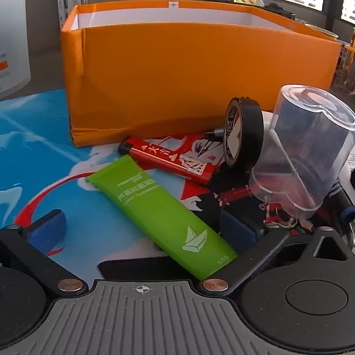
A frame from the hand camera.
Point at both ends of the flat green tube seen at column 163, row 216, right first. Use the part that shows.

column 224, row 271 and column 102, row 159

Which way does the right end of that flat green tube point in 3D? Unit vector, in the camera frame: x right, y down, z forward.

[0.70, 0.53, -0.48]

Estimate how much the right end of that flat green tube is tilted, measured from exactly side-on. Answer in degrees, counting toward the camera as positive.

29

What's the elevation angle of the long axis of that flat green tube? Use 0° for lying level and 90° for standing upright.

2°

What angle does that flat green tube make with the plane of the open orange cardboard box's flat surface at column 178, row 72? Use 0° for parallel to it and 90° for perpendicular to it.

62°

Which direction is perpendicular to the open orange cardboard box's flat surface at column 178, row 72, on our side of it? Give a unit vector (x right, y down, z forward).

[0.27, 0.69, -0.67]

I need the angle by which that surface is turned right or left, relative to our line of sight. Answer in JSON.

{"direction": "right", "degrees": 18}

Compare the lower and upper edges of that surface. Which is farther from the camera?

Lower

